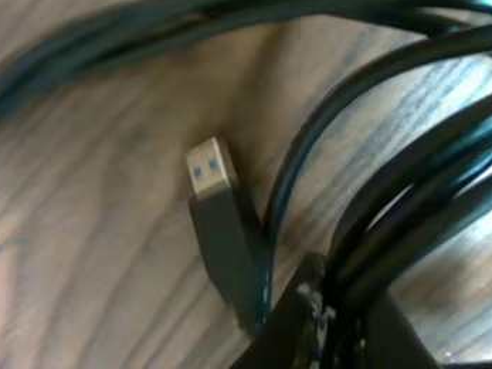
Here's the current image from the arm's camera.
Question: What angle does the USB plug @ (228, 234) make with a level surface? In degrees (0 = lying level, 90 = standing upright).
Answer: 10 degrees

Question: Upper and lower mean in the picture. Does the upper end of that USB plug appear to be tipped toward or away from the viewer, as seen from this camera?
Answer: toward

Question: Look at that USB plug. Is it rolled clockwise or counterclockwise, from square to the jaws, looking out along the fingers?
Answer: CCW

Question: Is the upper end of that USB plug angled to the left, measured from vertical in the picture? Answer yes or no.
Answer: yes

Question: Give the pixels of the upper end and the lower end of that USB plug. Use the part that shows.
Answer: (201, 141) and (258, 333)

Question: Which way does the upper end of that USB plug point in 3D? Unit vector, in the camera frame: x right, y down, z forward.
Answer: x=-0.27, y=-0.93, z=-0.24

